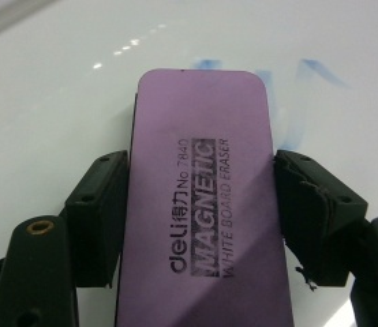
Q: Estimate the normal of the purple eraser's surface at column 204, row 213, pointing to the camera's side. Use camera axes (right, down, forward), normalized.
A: x=0.03, y=-0.42, z=-0.91
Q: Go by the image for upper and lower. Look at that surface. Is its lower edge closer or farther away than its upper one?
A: Closer
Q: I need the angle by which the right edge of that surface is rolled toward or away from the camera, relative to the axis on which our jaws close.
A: Toward by 1 degree
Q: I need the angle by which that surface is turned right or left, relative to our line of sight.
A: Right by 5 degrees
